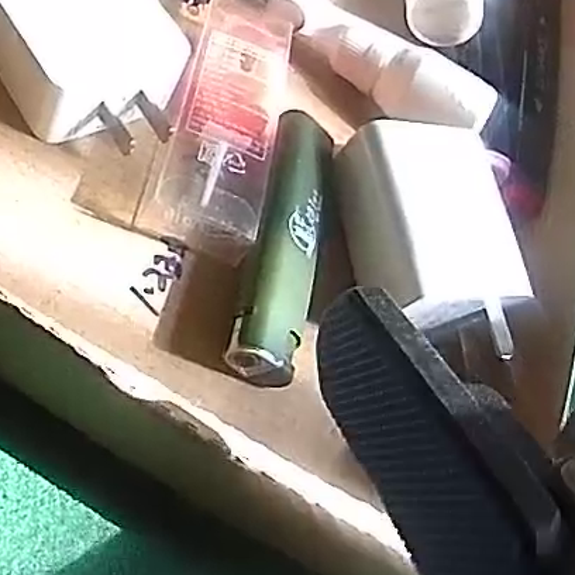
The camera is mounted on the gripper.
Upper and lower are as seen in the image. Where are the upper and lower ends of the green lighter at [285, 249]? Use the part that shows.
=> [304, 111] and [259, 385]
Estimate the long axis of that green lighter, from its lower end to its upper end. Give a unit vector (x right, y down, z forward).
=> [0.12, -0.84, 0.53]
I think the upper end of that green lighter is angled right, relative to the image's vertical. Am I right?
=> yes
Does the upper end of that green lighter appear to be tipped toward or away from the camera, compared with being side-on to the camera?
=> away
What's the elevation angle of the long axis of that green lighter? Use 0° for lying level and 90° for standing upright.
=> 1 degree
